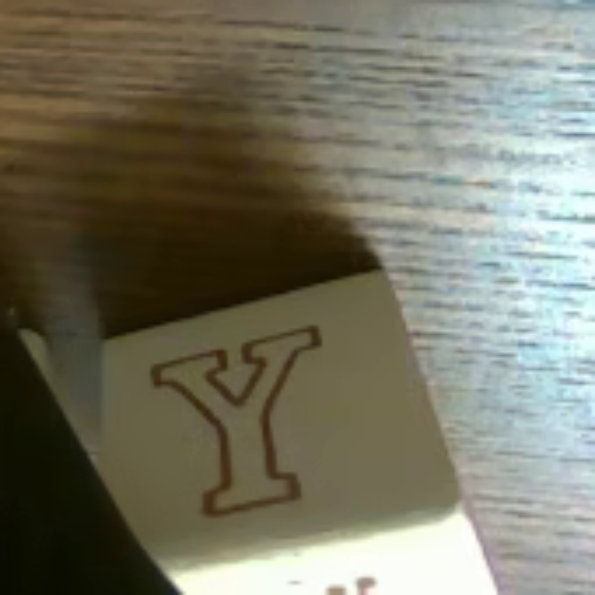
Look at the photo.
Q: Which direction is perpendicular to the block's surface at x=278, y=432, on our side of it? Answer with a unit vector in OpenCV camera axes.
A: x=-0.16, y=-0.69, z=-0.70
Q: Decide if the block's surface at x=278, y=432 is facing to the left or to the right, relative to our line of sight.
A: to the left
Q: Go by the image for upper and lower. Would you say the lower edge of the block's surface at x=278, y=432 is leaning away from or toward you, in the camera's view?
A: toward me
